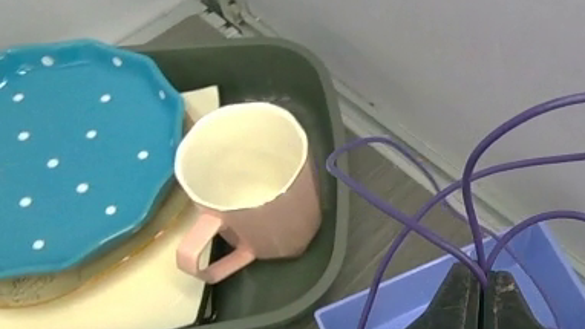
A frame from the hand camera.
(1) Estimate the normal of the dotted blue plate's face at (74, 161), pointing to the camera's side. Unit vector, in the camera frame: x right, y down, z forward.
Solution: x=-0.22, y=-0.50, z=-0.84
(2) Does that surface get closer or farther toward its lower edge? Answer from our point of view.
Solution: Closer
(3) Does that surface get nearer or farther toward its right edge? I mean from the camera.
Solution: Nearer
